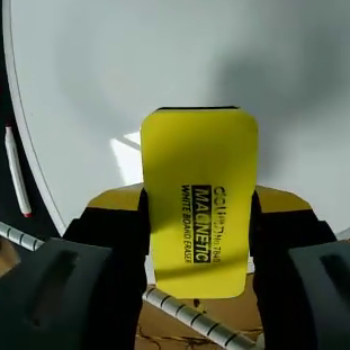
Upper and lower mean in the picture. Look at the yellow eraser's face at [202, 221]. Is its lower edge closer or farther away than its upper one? Farther away.
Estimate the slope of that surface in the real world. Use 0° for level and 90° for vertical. 5°.
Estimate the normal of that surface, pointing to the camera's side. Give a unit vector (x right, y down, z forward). [-0.11, 0.36, -0.93]
